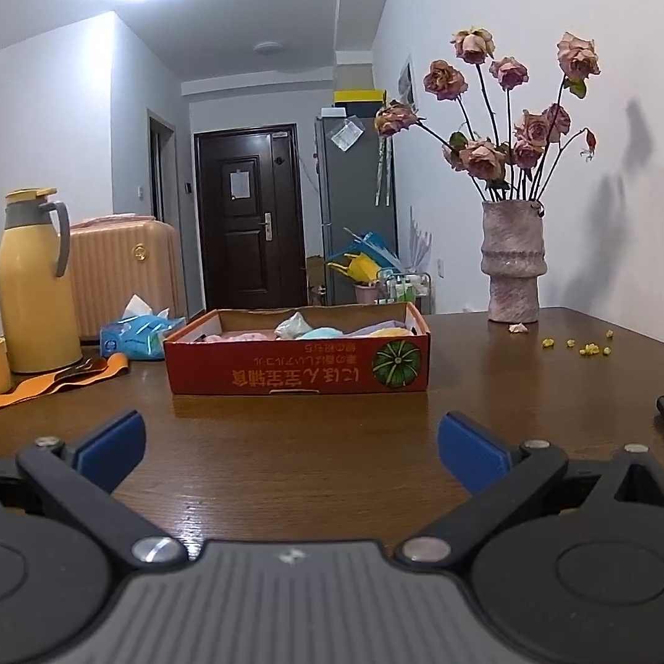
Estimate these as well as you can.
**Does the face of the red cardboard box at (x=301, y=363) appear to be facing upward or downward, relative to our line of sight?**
Down.

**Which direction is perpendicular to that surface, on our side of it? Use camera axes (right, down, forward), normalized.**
(-0.05, 0.26, -0.96)

